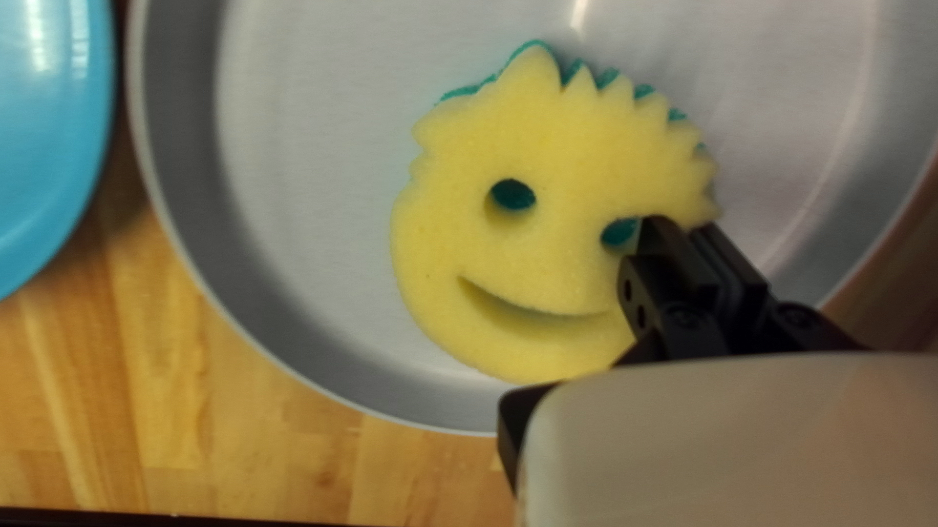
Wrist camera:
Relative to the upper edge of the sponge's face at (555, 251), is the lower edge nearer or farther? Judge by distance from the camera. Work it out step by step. Normal (right, down, forward): x=-0.10, y=0.38, z=-0.92
Result: Farther
